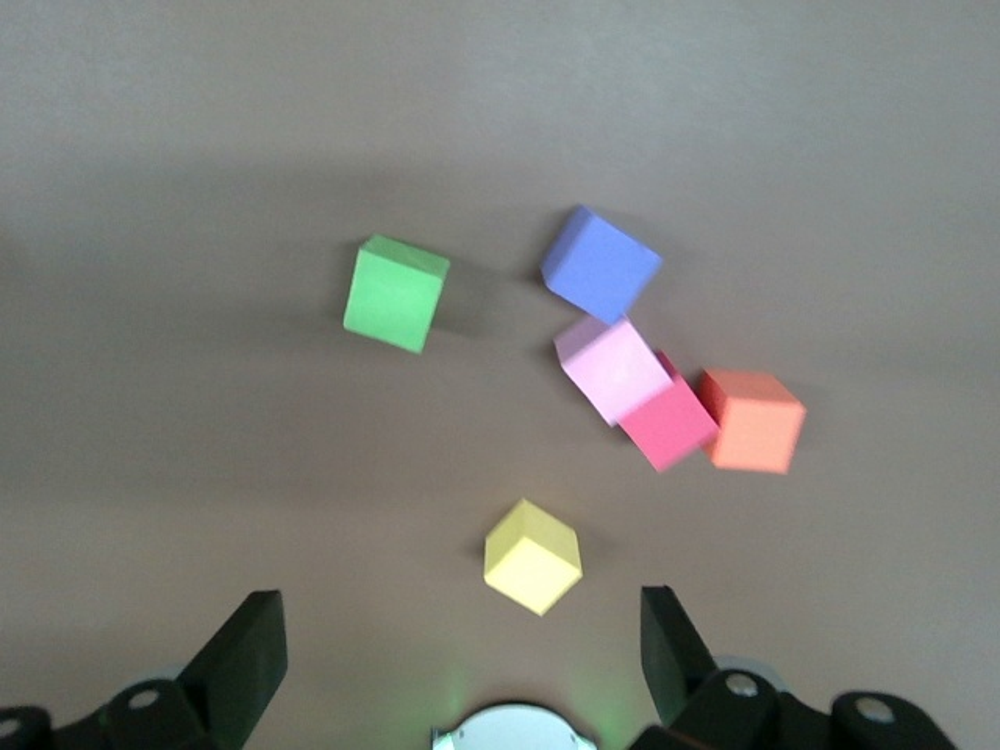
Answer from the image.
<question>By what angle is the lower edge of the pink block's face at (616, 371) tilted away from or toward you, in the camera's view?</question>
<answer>23° away</answer>
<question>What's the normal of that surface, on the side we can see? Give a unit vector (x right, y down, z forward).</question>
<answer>x=-0.04, y=0.40, z=-0.92</answer>
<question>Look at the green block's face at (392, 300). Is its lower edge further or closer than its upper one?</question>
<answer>Further</answer>
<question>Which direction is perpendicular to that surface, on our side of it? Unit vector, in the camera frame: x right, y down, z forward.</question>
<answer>x=-0.02, y=0.43, z=-0.90</answer>
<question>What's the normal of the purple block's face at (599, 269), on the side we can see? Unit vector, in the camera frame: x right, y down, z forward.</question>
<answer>x=-0.04, y=0.46, z=-0.89</answer>
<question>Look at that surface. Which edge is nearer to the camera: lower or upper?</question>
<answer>Upper</answer>
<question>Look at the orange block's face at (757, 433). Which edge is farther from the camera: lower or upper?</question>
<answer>Lower</answer>
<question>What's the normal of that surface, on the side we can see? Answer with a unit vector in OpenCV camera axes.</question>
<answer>x=-0.02, y=0.36, z=-0.93</answer>
